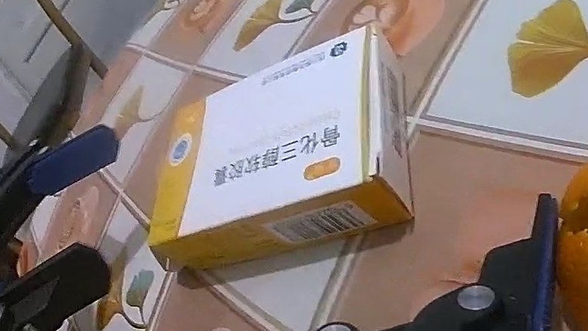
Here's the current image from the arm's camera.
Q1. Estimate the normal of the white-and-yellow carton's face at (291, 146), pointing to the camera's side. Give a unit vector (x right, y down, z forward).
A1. x=-0.59, y=-0.48, z=-0.65

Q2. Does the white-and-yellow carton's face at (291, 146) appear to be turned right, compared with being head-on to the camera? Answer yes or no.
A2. No

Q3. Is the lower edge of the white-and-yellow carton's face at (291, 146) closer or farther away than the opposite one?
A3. Closer

